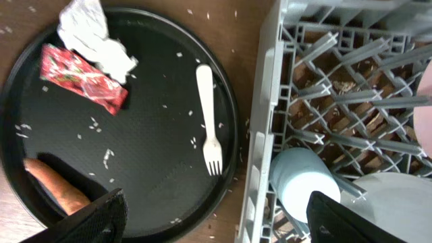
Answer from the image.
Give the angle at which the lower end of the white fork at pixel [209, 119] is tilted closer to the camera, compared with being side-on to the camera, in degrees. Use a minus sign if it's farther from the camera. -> 2
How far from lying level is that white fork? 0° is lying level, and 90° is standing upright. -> 3 deg.
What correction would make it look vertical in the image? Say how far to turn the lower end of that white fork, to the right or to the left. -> Turn it 7 deg to the left.
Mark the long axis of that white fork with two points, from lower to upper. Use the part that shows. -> [215, 175] and [202, 64]
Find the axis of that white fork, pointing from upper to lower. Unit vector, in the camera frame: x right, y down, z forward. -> [0.12, 0.99, -0.03]
